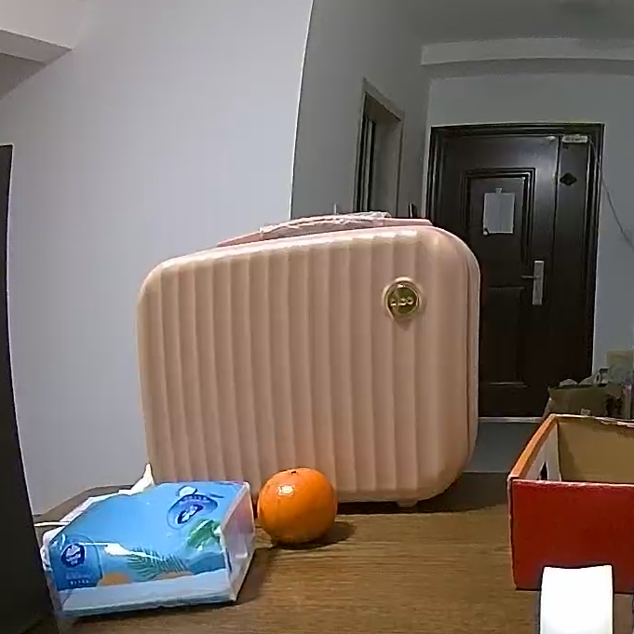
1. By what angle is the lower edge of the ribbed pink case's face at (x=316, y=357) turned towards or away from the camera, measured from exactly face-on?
Away from the camera by 6 degrees.
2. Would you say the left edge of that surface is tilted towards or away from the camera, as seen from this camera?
Away from the camera.
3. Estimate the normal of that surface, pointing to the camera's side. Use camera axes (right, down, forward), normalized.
[-0.33, 0.04, -0.94]
